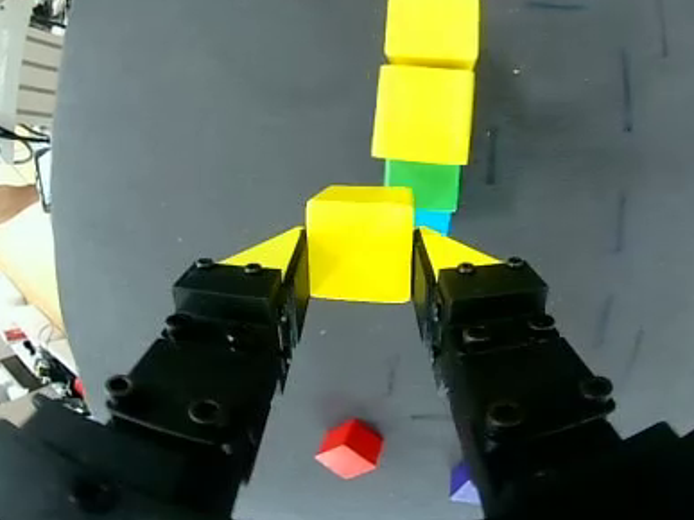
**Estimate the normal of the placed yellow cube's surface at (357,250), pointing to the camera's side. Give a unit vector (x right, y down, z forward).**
x=-0.08, y=0.41, z=-0.91

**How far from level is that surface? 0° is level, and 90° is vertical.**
13°.

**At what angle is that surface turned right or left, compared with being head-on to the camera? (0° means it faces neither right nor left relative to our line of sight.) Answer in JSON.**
{"direction": "left", "degrees": 3}

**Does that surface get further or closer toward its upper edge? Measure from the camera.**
Closer.

